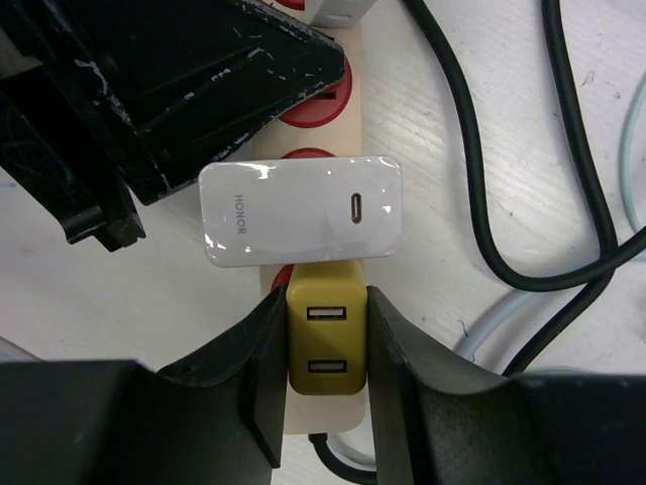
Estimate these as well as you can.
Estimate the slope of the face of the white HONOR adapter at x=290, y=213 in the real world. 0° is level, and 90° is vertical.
9 deg
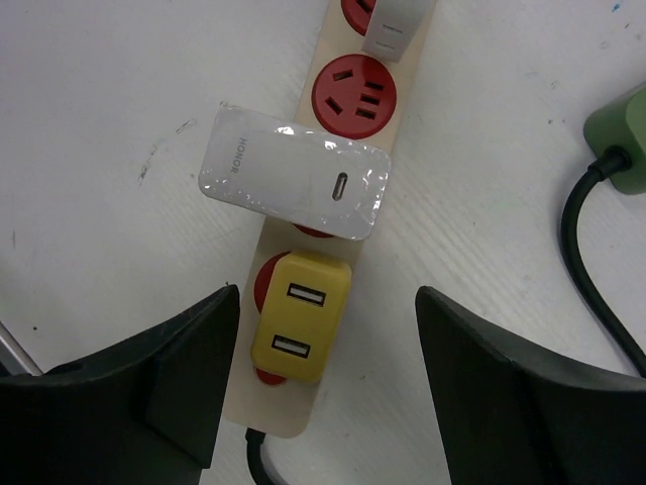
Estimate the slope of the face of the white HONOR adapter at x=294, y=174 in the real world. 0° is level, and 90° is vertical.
2 deg
